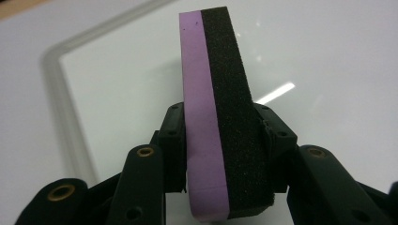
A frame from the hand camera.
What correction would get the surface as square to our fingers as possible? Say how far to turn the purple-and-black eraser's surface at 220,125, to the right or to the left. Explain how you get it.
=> Normal (right, down, forward): [-0.08, -0.44, -0.89]
Fingers: [0.00, -0.30, 0.95]
Result: Turn it to the right by 6 degrees.
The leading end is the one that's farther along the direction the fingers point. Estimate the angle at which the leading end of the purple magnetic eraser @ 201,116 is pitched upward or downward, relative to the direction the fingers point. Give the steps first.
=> Ends: upper 189,12; lower 212,221
Axis, lower to upper (right, down, forward): [-0.09, -0.89, 0.45]
Fingers: [0.00, -0.30, 0.95]
Result: Upward by 46 degrees.
